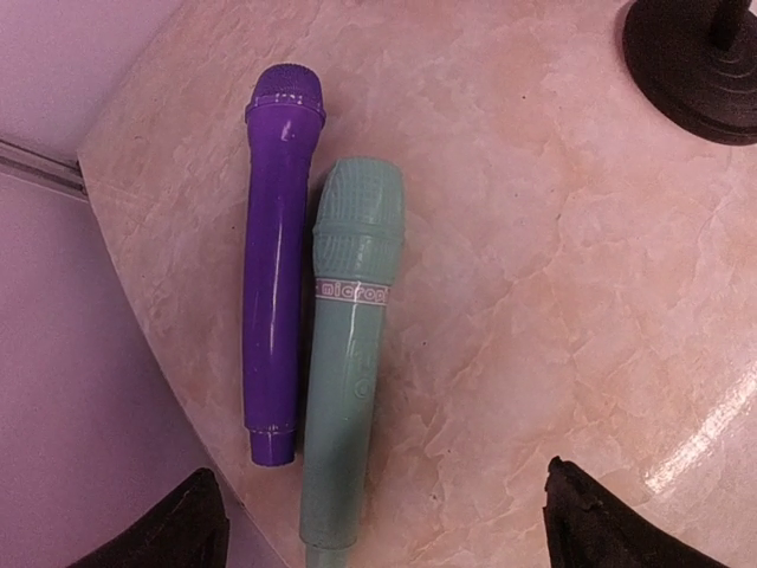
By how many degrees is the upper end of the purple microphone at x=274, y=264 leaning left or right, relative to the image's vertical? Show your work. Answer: Ends: upper x=295, y=64; lower x=269, y=465
Result: Right by 4°
